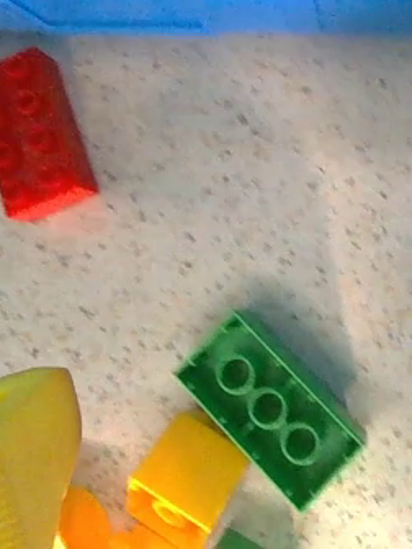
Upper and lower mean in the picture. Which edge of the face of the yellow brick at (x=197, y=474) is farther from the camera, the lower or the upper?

the upper edge

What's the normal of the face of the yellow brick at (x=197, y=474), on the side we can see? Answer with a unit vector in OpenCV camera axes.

[0.11, -0.58, -0.81]

